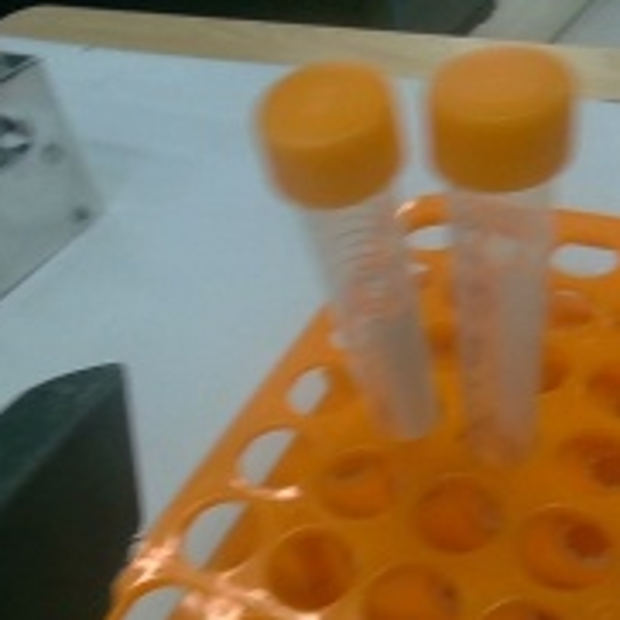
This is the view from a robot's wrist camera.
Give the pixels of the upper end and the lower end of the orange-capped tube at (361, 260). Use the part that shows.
(308, 66) and (410, 438)
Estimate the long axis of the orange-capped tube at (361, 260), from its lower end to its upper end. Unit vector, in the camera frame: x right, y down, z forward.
[-0.24, -0.61, -0.75]
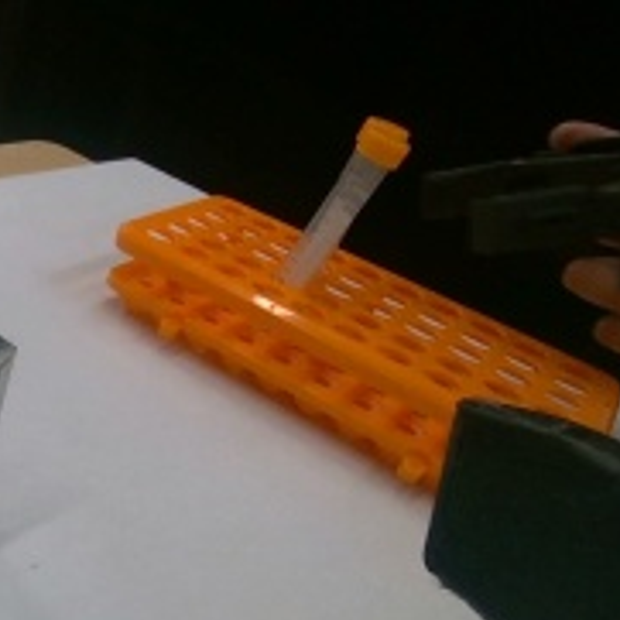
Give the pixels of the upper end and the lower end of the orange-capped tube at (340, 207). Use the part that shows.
(394, 124) and (291, 283)
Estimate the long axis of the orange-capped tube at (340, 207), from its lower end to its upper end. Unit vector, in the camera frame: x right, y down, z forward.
[0.50, -0.79, -0.35]
